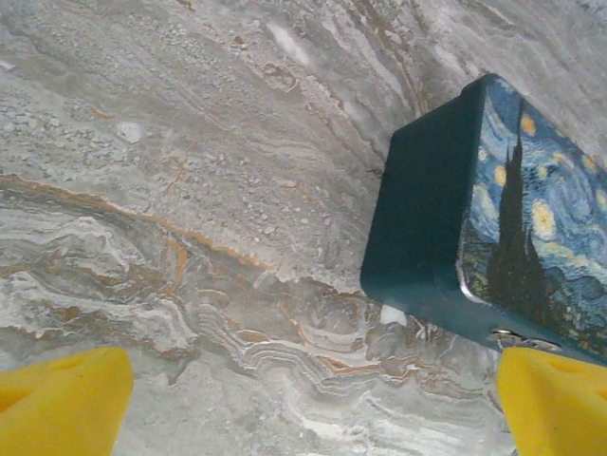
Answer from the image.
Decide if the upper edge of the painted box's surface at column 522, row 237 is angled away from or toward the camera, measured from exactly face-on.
Away

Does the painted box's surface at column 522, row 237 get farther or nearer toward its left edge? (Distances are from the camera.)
Nearer

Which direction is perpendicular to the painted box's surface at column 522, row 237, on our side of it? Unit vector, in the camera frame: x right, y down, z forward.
(0.48, -0.17, -0.86)

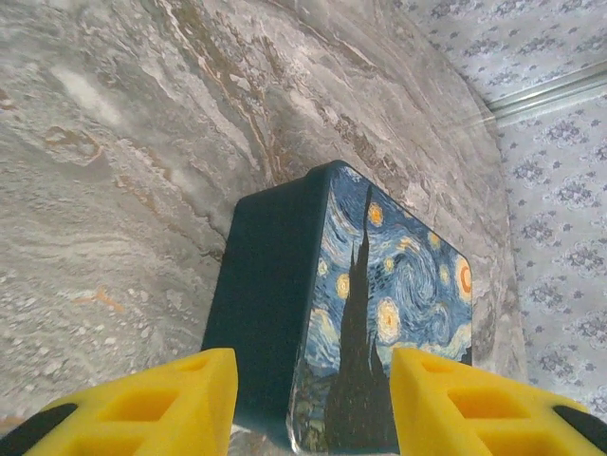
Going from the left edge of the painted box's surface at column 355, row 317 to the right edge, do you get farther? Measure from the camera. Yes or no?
Yes

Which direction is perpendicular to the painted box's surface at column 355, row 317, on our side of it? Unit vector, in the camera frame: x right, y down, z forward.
(0.71, -0.15, -0.68)

